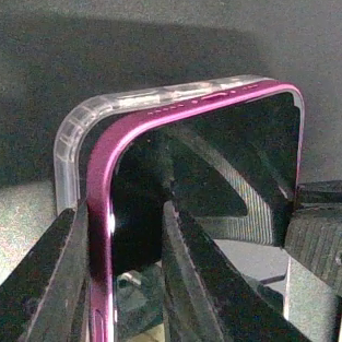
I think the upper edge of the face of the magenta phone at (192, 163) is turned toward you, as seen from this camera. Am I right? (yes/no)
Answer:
yes
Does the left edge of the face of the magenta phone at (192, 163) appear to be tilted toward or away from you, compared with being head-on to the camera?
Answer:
toward me
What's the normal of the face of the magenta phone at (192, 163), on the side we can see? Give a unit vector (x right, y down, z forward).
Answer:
[0.66, 0.27, -0.70]
